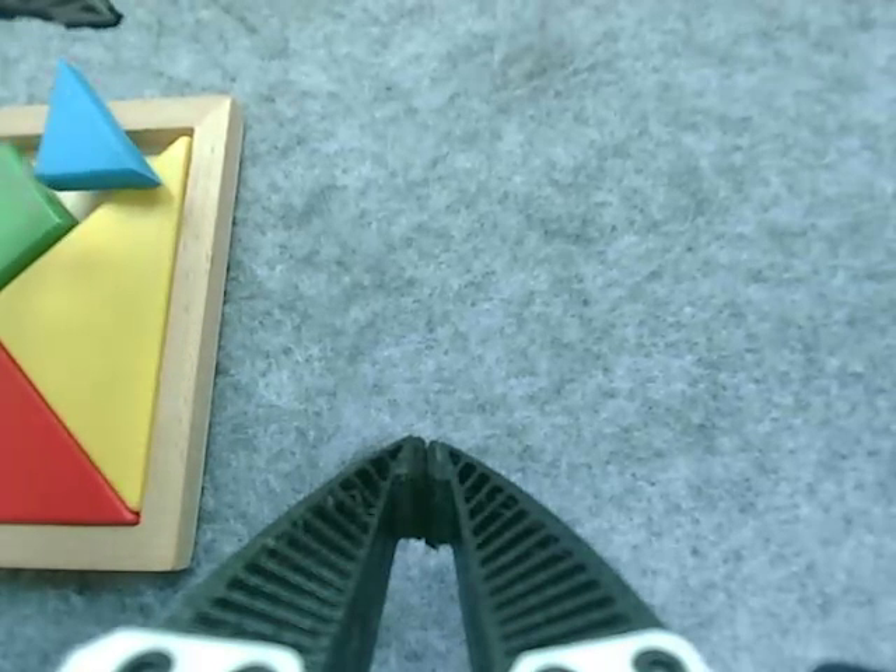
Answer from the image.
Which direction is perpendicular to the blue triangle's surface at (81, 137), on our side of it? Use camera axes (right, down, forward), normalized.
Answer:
[-0.18, -0.11, -0.98]
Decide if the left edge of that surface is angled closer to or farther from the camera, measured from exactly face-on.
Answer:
farther
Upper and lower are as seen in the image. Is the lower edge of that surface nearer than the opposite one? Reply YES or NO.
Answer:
YES
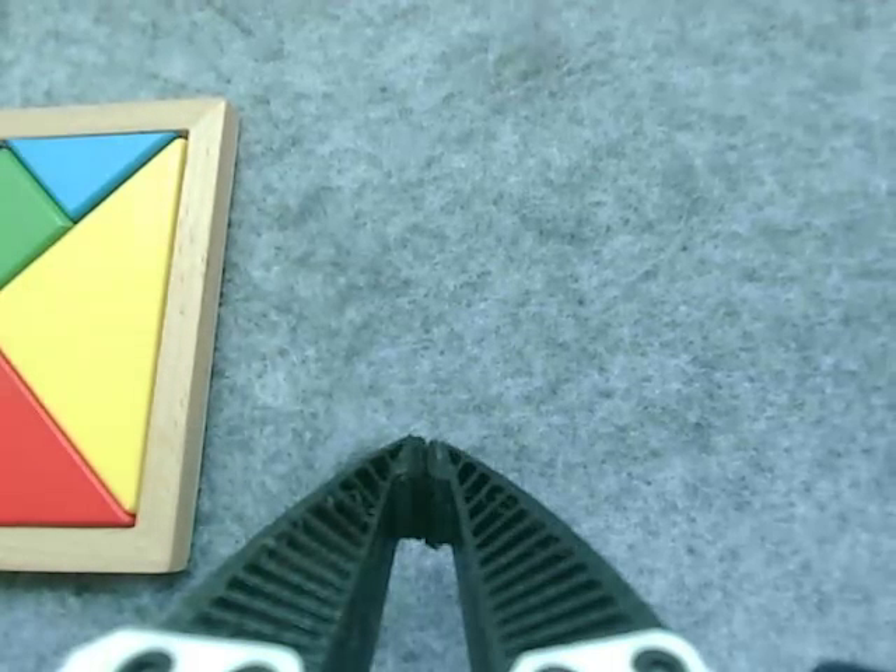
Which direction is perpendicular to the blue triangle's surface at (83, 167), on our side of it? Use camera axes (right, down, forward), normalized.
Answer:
[-0.11, -0.30, -0.95]
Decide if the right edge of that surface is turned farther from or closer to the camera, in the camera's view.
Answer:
closer
